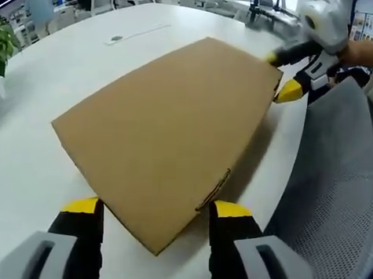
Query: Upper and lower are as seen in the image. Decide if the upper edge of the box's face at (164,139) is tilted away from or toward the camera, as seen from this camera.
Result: away
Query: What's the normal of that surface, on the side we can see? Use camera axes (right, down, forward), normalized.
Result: [0.15, -0.56, -0.82]
